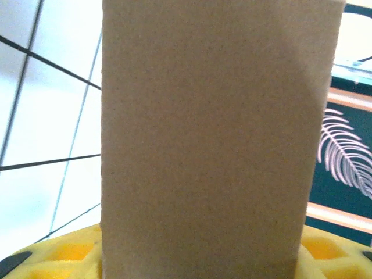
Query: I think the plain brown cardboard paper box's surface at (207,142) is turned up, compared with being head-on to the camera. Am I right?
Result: no
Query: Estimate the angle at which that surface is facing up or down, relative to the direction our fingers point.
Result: 17 degrees up
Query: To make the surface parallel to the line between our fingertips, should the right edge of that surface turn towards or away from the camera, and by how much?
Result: turn it 1 degree away from the camera
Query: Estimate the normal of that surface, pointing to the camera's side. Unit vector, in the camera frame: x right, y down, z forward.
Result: (-0.03, 0.15, -0.99)
